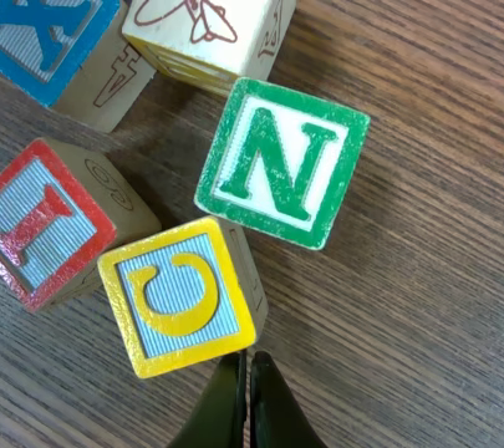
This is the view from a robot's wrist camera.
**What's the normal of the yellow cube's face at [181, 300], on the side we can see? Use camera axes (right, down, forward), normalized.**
x=-0.11, y=0.02, z=-0.99

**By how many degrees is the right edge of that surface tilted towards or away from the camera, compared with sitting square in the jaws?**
7 degrees towards

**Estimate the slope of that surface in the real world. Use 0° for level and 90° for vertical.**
1 degree

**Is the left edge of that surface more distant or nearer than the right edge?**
More distant

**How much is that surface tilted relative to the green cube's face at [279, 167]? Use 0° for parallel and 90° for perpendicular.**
2 degrees

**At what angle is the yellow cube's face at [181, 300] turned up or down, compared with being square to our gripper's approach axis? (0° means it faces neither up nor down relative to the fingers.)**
23 degrees up

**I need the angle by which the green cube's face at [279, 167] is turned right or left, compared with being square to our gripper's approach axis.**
8 degrees left

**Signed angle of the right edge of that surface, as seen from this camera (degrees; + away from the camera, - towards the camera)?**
-3

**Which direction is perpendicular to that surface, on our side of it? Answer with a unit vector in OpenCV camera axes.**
x=-0.12, y=0.05, z=-0.99

